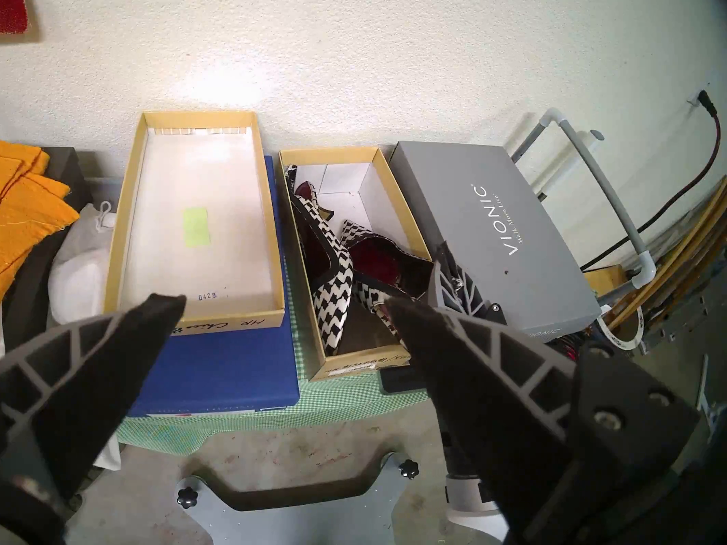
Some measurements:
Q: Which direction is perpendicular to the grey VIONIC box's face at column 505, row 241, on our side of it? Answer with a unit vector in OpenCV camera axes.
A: (0.28, -0.48, -0.83)
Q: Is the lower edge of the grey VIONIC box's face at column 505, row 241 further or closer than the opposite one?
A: Closer
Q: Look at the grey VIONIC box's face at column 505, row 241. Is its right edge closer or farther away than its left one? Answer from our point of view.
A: Farther away
